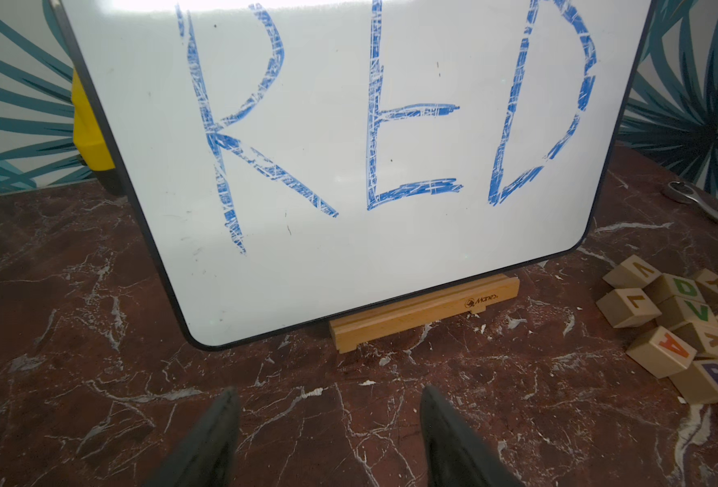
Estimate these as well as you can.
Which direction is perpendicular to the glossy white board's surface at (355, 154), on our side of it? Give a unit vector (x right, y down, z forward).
[0.34, 0.38, -0.86]
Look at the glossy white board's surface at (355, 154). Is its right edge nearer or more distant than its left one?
More distant
